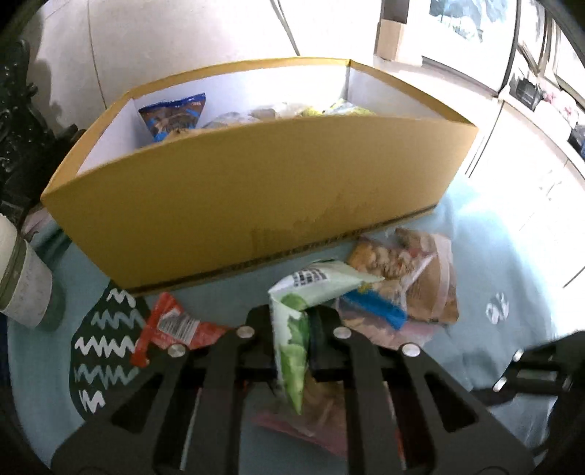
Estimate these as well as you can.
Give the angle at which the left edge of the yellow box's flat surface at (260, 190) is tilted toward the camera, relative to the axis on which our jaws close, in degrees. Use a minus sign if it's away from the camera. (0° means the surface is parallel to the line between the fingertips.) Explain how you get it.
Normal (right, down, forward): [0.33, 0.77, -0.55]
Line between the fingertips: [1.00, 0.01, 0.01]
Result: 19

